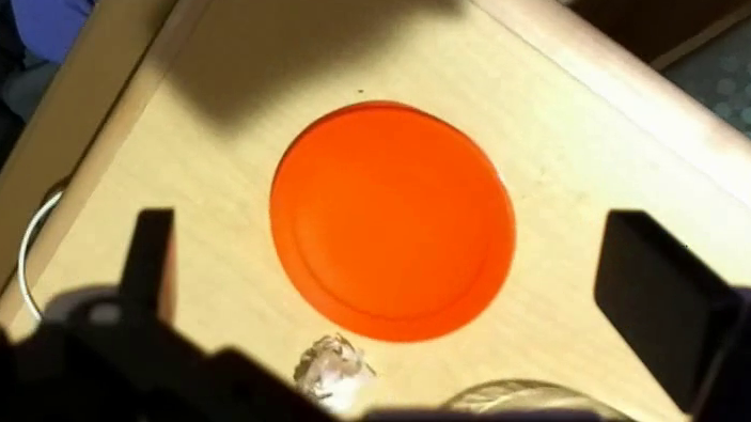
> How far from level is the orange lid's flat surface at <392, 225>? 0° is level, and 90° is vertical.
1°
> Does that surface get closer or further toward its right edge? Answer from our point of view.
Closer
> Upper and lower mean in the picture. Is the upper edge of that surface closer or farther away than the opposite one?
Closer
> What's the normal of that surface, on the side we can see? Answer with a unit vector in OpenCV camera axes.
x=-0.17, y=0.29, z=-0.94
